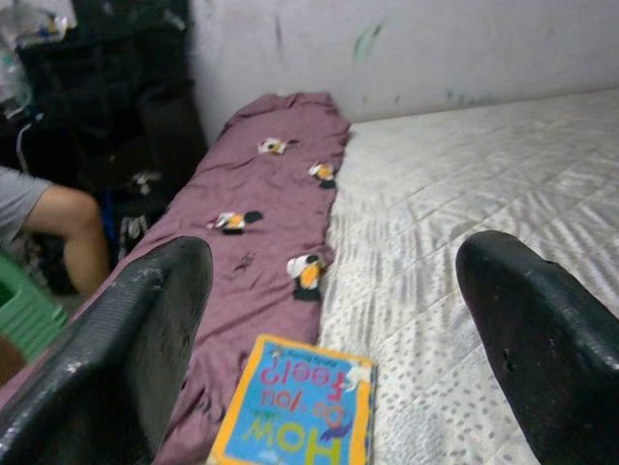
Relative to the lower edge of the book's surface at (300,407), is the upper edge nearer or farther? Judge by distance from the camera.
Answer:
farther
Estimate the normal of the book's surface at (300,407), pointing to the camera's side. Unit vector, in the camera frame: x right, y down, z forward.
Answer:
x=0.11, y=-0.83, z=-0.54
